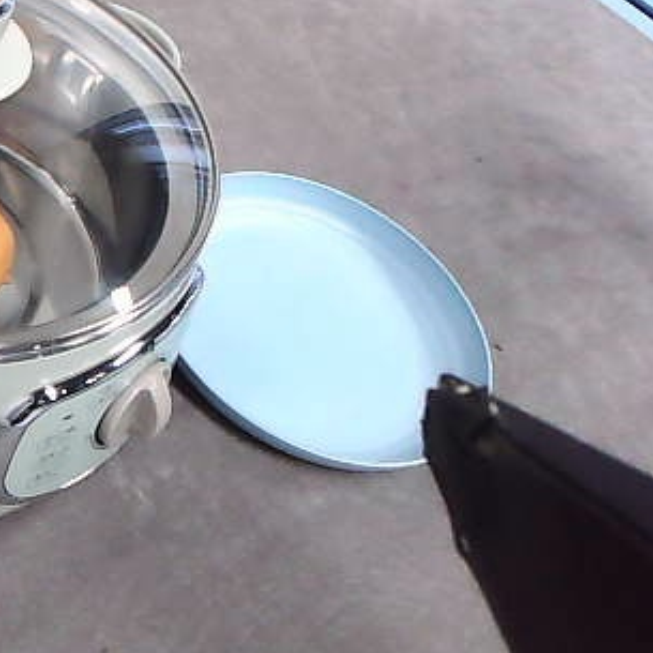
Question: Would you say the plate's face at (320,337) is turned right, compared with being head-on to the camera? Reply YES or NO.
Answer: YES

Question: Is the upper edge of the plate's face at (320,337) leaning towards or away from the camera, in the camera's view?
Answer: away from the camera

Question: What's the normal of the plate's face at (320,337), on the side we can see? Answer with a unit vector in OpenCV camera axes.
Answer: [0.43, -0.60, -0.68]

